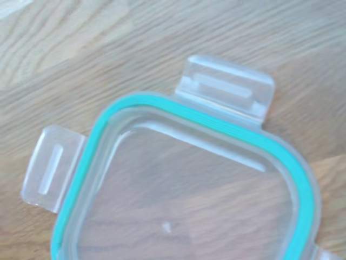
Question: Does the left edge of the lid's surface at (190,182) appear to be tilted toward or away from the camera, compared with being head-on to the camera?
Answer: Away

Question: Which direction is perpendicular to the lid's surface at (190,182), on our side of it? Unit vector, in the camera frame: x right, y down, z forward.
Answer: x=-0.35, y=-0.10, z=-0.93

